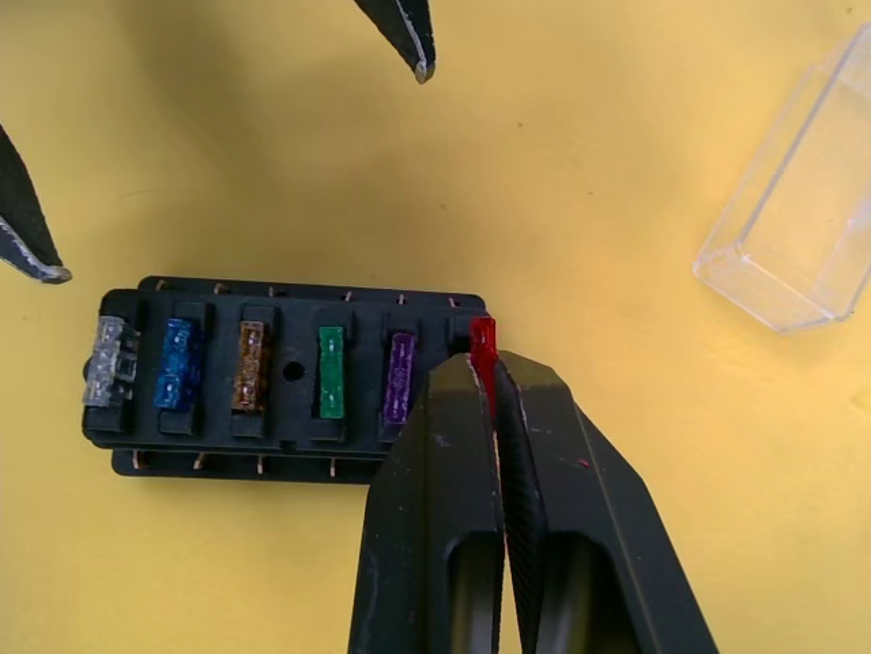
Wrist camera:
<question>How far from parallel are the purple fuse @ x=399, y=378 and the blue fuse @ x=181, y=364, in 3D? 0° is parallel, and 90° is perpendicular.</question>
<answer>5°</answer>
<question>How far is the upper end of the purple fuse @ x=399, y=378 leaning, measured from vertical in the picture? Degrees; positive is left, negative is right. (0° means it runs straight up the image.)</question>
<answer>-7</answer>
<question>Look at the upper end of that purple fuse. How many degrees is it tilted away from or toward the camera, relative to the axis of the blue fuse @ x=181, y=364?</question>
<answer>3° toward the camera</answer>
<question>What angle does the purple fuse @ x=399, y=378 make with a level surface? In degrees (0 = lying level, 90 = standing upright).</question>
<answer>1°</answer>
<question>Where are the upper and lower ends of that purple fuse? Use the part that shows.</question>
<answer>x=404, y=333 and x=393, y=424</answer>
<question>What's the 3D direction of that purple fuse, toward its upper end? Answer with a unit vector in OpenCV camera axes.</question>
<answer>x=0.10, y=-0.98, z=0.18</answer>
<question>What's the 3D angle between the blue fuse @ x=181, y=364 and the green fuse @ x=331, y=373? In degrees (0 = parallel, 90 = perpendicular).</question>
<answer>4°</answer>
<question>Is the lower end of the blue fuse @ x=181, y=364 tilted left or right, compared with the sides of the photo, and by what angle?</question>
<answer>7° left</answer>
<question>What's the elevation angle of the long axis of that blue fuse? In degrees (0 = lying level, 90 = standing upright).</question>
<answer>2°</answer>
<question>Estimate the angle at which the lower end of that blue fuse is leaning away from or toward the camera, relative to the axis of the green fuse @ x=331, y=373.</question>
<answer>3° away from the camera</answer>
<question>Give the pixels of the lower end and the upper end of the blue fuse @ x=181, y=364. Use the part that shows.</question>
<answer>x=175, y=410 and x=187, y=320</answer>
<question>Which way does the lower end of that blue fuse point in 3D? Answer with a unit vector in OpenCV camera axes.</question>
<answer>x=-0.02, y=0.97, z=-0.23</answer>
